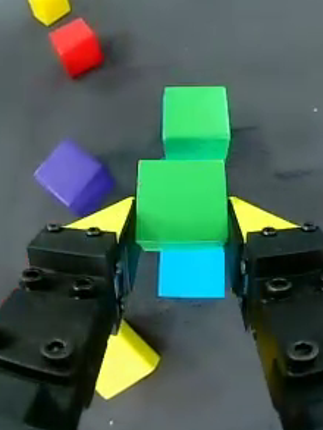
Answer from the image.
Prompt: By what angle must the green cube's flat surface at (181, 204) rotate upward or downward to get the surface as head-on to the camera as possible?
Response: Turn it down by 13°.

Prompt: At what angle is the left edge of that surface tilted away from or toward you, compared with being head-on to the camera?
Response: Away by 2°.

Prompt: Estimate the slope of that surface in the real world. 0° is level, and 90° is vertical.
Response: 4°.

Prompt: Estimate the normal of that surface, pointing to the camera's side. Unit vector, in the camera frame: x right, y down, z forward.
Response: [-0.09, -0.20, -0.98]

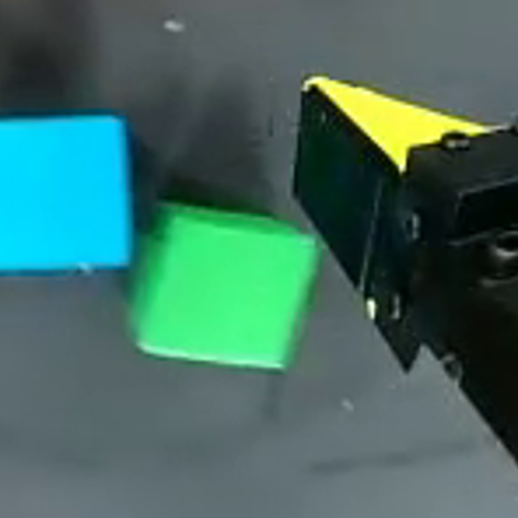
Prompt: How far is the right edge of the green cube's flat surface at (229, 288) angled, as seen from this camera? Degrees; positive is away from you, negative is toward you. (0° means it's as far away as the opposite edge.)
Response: 12

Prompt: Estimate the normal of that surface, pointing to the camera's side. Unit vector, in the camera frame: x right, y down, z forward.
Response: [0.24, 0.21, -0.95]

